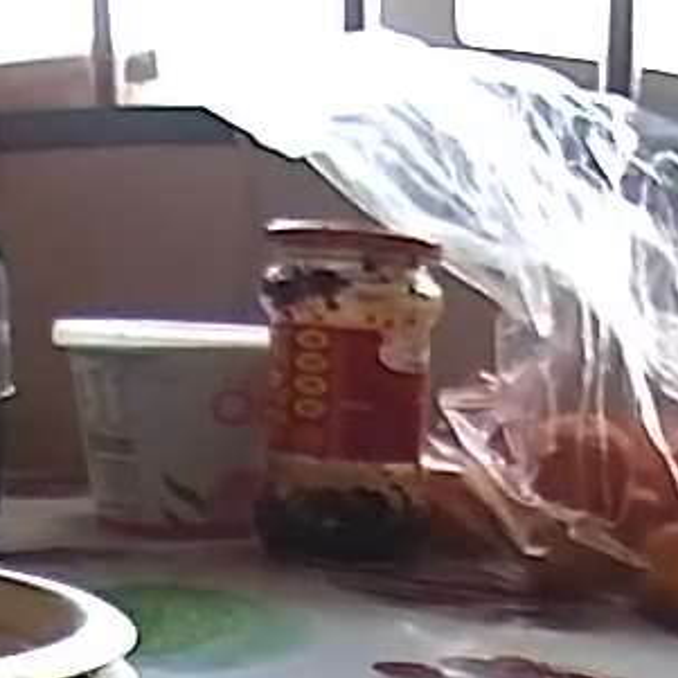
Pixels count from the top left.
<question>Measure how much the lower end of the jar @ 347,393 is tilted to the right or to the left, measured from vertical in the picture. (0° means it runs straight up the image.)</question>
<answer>left by 2°</answer>
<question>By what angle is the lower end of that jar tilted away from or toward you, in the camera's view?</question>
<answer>away by 5°</answer>
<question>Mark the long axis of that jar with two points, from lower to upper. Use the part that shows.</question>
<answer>341,564 and 351,225</answer>
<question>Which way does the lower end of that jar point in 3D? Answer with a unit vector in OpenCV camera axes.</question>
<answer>[-0.05, 1.00, 0.04]</answer>
